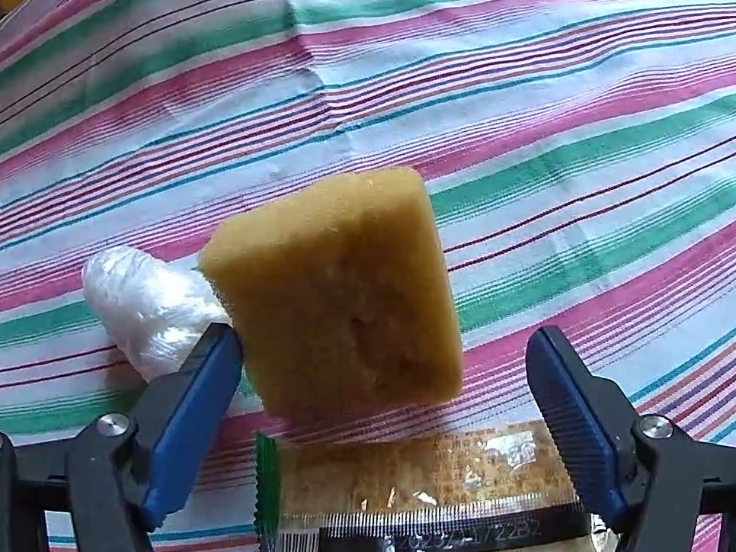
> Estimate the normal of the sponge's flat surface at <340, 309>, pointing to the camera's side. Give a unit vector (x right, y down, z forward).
[0.06, 0.51, -0.86]
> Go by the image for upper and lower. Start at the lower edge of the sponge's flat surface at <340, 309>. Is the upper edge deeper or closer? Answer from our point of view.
Closer
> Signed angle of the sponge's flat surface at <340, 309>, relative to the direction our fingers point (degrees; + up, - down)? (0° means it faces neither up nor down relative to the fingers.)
-7
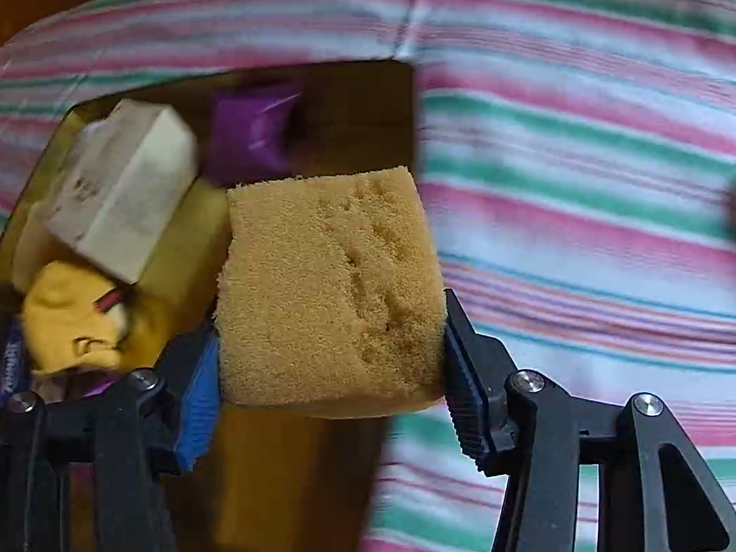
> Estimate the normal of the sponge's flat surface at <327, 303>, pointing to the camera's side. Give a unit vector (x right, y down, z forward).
[0.05, -0.35, -0.94]
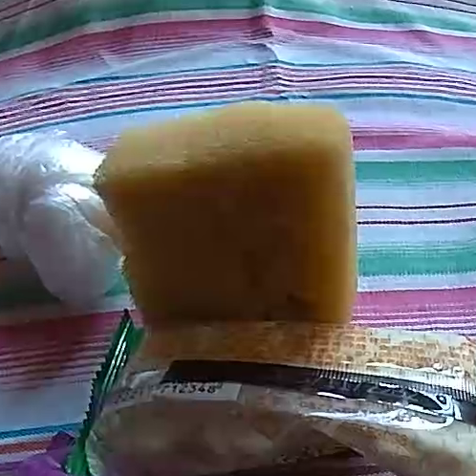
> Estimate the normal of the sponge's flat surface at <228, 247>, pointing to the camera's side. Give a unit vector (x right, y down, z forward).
[-0.13, 0.63, -0.76]
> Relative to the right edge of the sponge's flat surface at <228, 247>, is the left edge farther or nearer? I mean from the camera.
Farther
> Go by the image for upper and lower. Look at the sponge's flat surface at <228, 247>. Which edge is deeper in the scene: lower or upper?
Lower
